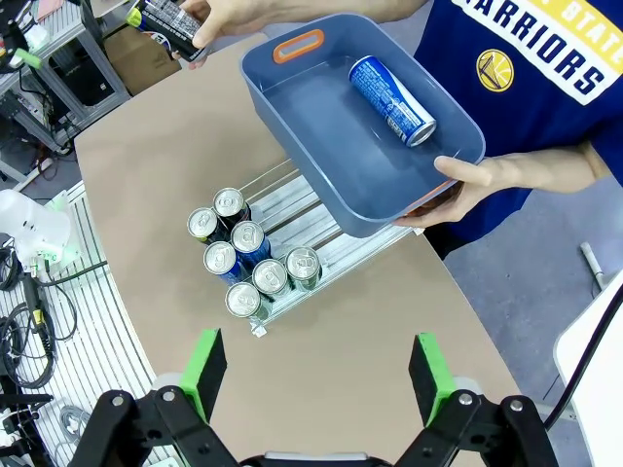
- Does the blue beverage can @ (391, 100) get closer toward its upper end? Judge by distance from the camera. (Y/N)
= N
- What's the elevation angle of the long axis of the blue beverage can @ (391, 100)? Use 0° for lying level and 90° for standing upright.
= 1 deg.
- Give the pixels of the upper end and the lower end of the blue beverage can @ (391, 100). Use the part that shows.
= (355, 63) and (425, 139)
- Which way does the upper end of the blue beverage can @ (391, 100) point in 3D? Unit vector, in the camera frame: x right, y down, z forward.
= x=-0.54, y=-0.80, z=0.24
